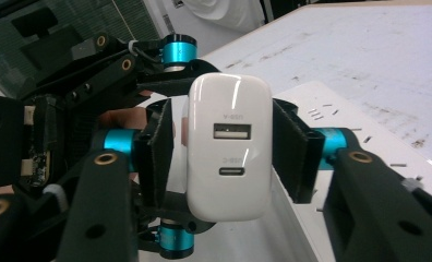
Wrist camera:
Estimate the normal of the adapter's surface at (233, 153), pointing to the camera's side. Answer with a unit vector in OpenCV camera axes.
[0.23, 0.01, -0.97]

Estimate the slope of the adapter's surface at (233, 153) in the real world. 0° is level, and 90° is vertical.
64°

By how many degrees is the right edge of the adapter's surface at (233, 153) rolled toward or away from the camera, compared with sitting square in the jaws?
9° away

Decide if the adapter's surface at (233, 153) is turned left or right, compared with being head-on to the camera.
right

